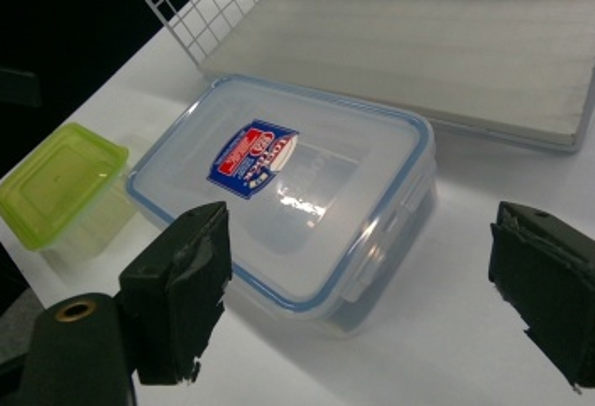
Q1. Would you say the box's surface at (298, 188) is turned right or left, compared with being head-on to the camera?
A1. left

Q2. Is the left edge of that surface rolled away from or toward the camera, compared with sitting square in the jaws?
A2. away

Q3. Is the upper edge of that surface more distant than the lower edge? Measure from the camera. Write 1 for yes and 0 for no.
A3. 1

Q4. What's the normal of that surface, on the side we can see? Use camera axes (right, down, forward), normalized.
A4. x=-0.40, y=-0.51, z=-0.76

